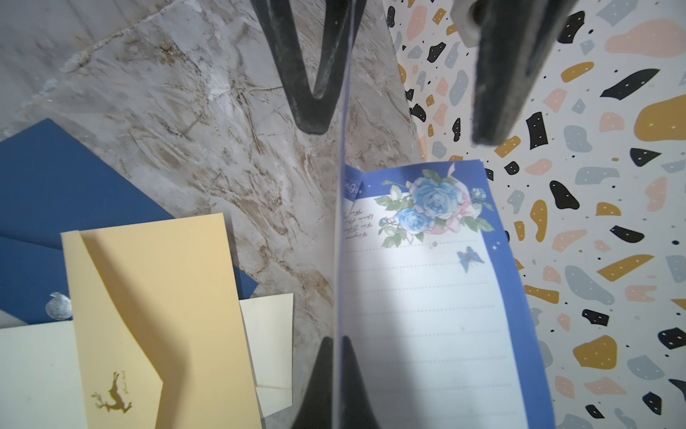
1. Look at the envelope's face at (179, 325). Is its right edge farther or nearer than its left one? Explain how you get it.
Normal (right, down, forward): x=0.67, y=-0.20, z=-0.71
Result: farther
